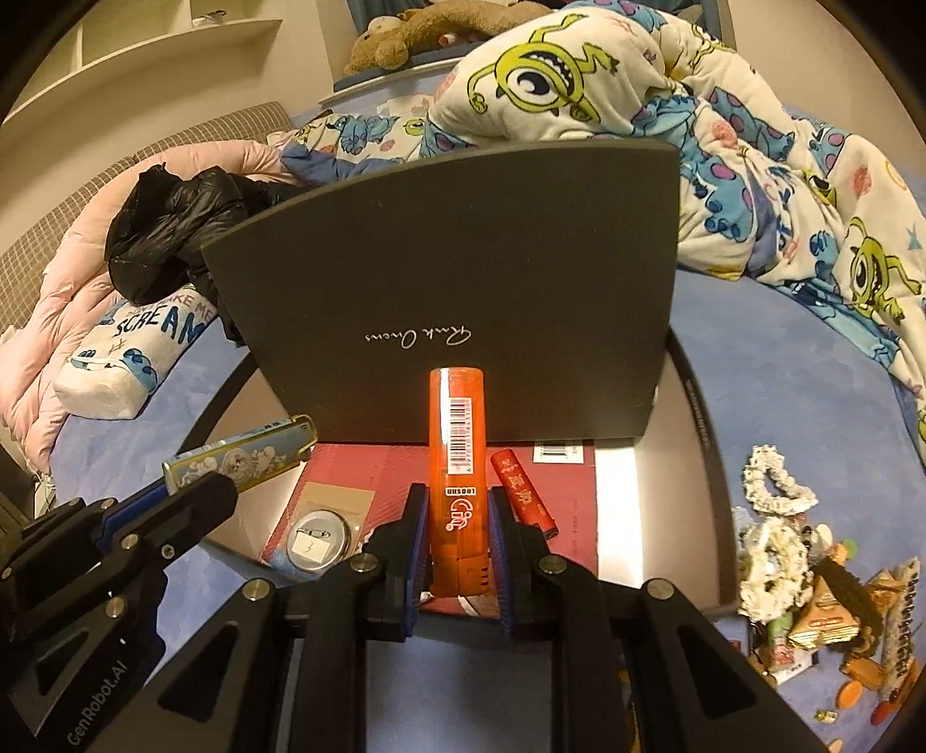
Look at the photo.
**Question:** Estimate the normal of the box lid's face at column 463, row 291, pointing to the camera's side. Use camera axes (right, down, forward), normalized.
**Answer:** (-0.15, 0.66, -0.74)

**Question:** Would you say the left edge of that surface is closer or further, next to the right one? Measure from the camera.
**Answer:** Further.

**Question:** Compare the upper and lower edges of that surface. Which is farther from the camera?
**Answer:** Lower.

